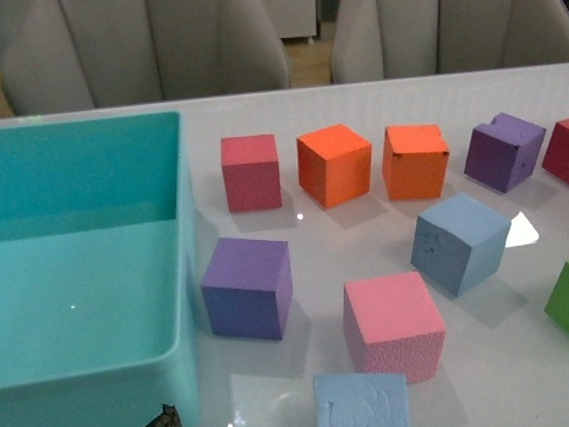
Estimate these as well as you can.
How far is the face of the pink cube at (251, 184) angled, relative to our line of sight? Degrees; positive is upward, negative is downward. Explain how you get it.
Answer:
Normal (right, down, forward): x=0.13, y=0.60, z=-0.79
Result: -34
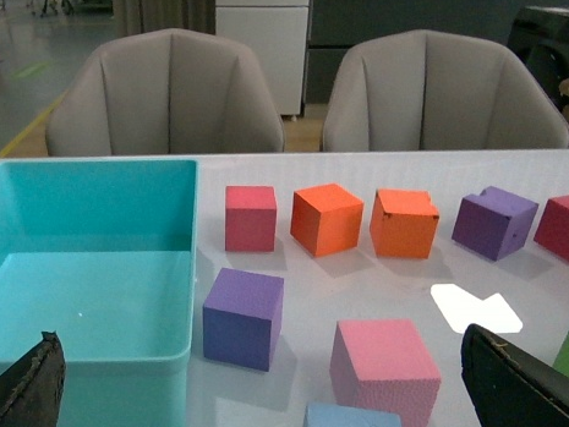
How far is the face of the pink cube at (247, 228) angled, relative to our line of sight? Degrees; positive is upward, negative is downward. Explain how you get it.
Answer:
Normal (right, down, forward): x=0.12, y=0.52, z=-0.85
Result: -33
